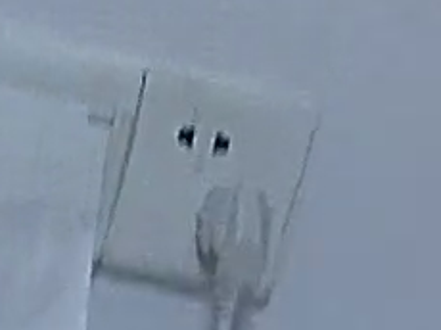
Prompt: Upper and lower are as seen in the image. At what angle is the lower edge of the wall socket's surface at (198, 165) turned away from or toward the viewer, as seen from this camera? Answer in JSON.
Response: {"direction": "away", "degrees": 17}

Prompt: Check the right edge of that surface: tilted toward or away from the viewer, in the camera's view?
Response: away

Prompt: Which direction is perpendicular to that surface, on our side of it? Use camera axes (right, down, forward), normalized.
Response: x=0.37, y=0.28, z=-0.88

